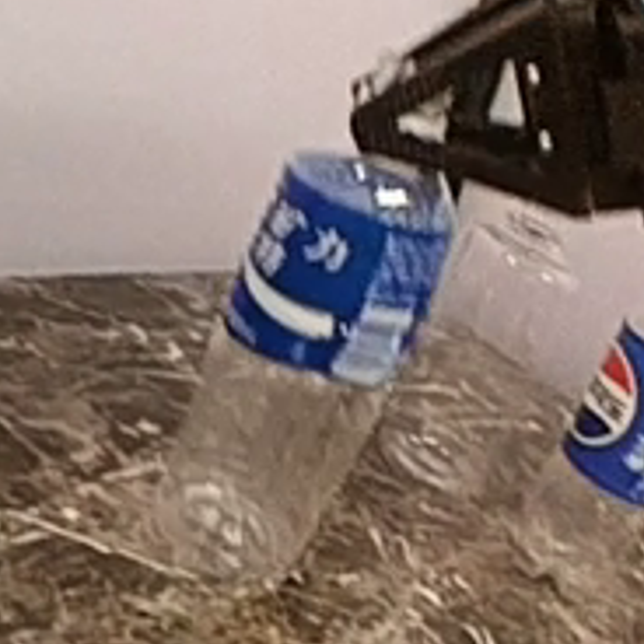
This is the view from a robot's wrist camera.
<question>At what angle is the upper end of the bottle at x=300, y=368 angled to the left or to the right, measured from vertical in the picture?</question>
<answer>24° right</answer>
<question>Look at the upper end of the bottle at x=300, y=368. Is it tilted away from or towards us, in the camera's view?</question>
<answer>towards</answer>
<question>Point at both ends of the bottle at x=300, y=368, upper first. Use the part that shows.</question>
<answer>x=392, y=154 and x=199, y=578</answer>
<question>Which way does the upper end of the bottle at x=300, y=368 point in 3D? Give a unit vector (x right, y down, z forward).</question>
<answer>[0.38, -0.81, -0.45]</answer>
